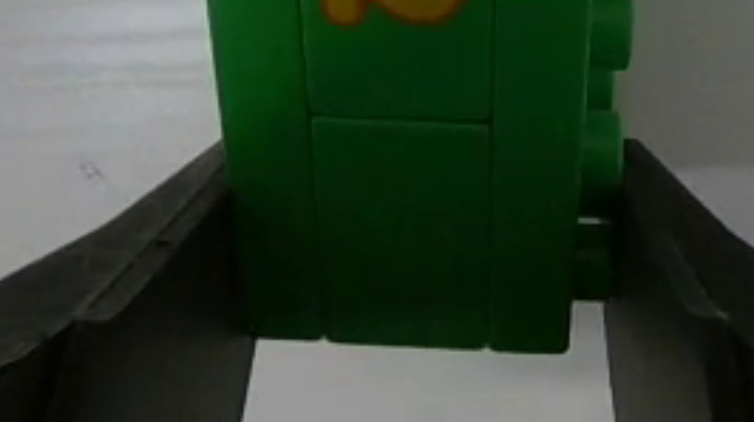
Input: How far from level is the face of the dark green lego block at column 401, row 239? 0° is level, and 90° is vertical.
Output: 2°
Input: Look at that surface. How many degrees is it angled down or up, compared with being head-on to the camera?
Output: down by 40°
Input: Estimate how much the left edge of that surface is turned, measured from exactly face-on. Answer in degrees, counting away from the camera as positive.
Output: 9
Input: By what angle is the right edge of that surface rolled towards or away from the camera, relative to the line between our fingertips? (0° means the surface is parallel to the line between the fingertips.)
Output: towards by 4°
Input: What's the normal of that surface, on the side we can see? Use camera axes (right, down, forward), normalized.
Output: x=-0.14, y=0.61, z=-0.78
